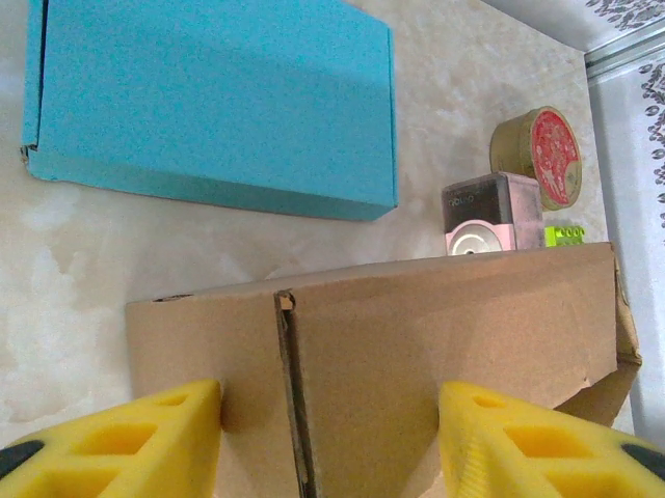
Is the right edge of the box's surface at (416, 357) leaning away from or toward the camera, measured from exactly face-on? away
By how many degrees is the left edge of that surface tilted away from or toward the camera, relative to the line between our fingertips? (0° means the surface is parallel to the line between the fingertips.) 36 degrees toward
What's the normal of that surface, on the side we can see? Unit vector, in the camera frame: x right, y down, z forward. x=0.60, y=-0.09, z=-0.80
